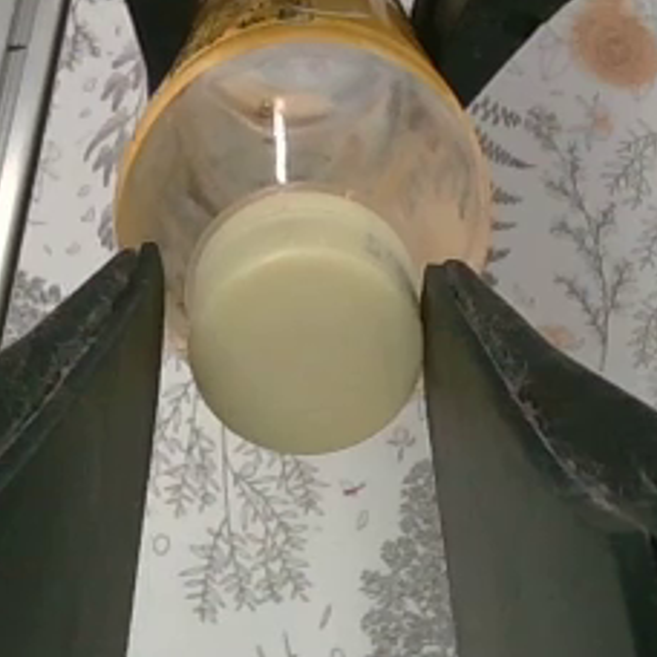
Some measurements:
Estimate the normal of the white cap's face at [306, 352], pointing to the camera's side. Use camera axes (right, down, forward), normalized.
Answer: (0.02, 0.44, -0.90)
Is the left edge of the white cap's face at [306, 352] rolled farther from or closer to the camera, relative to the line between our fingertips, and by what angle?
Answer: 0°.
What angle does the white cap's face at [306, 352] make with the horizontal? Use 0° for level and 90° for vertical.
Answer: 44°.
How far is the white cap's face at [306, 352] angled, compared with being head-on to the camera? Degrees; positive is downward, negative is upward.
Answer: 27
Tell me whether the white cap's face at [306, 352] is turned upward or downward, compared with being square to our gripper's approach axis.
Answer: Up.
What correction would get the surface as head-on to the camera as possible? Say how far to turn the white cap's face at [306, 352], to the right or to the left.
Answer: 0°.
